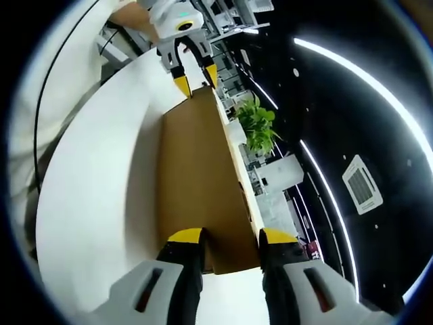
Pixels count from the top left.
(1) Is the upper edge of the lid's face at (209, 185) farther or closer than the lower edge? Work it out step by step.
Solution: Normal (right, down, forward): [-0.47, -0.45, -0.76]
Result: Farther
